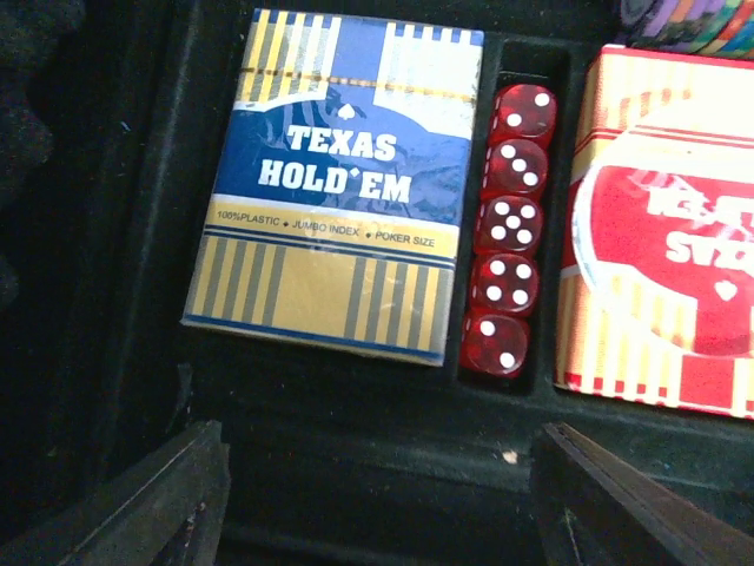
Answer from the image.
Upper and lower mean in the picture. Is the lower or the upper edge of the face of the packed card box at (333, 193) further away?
upper
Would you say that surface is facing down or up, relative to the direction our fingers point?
up
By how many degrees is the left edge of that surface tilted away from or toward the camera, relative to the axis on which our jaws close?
away by 1 deg
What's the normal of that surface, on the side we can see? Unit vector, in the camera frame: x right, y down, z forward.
[-0.03, -0.16, -0.99]
